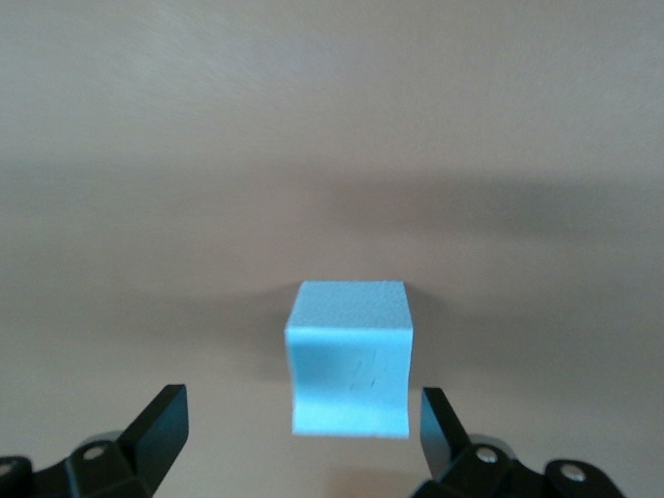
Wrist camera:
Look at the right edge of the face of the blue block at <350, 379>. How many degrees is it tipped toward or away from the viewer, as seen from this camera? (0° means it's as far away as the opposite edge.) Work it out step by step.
Normal (right, down, forward): x=-0.07, y=0.28, z=-0.96
Result: Toward the viewer by 2 degrees.
